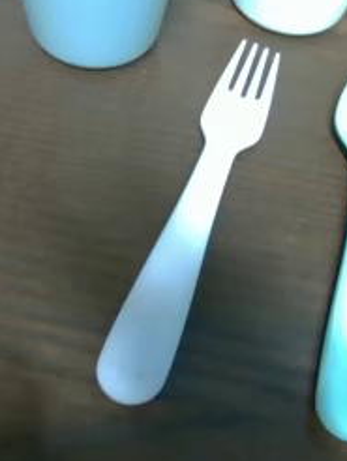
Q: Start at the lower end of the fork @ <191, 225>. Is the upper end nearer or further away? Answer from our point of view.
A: Further away
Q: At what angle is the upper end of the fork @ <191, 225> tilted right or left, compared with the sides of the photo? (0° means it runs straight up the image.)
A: Right by 22°
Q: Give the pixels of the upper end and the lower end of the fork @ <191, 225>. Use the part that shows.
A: <263, 46> and <119, 402>
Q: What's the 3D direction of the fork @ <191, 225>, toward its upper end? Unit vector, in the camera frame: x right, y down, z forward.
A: [0.33, -0.79, 0.52]
